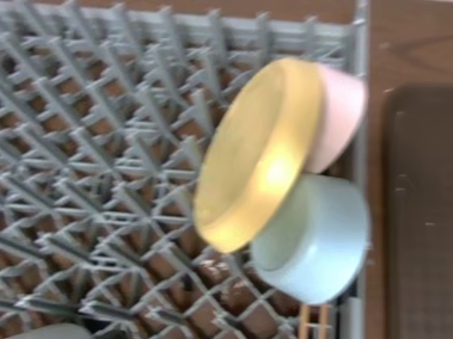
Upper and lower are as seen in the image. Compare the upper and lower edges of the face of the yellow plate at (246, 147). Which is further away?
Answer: The upper edge
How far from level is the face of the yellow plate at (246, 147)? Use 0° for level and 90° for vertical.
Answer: 57 degrees
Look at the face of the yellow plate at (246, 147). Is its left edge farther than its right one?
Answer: Yes
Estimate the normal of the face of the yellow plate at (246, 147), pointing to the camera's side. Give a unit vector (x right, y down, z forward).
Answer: (-0.87, -0.40, -0.30)
